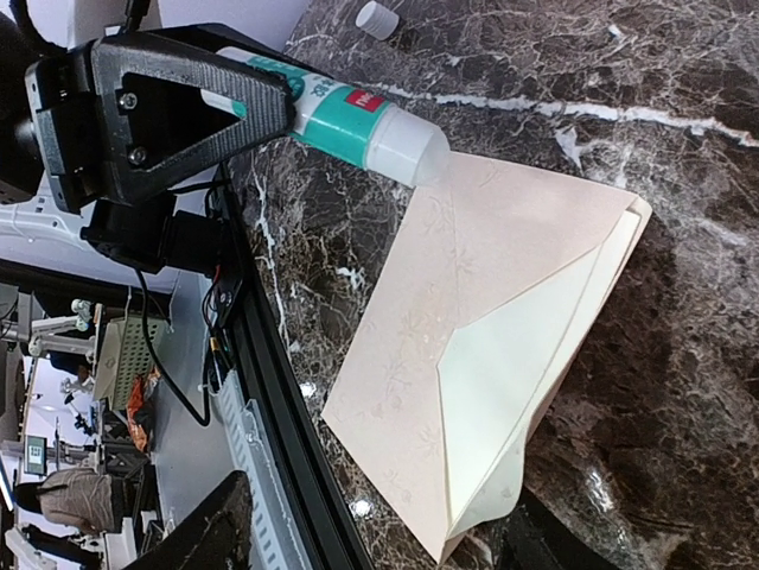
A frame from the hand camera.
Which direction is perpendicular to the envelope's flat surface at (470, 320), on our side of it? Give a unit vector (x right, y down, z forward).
x=-0.77, y=-0.20, z=-0.60
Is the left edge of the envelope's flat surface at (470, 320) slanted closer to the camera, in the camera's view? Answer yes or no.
No
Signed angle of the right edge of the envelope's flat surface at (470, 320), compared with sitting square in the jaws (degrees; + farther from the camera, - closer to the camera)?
-52
